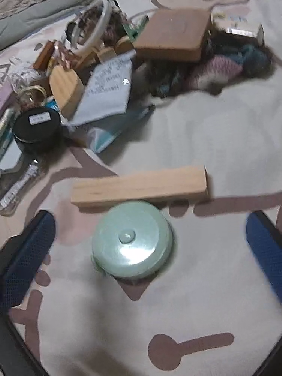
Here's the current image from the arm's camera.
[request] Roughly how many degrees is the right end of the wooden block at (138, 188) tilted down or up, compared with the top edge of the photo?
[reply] Up by 5°
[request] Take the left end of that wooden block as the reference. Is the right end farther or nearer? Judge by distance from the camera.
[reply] Nearer
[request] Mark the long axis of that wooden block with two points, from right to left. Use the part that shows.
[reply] (207, 180) and (70, 193)
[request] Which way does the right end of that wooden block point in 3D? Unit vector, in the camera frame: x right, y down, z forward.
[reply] [0.94, -0.09, -0.33]
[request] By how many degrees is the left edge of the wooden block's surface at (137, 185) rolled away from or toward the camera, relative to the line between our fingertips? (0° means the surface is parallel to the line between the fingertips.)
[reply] Away from the camera by 18°
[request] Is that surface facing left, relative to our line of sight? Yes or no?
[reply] Yes
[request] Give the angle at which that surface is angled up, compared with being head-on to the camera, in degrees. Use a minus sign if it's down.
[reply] 24
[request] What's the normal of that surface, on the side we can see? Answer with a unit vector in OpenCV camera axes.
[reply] [-0.34, -0.38, -0.86]
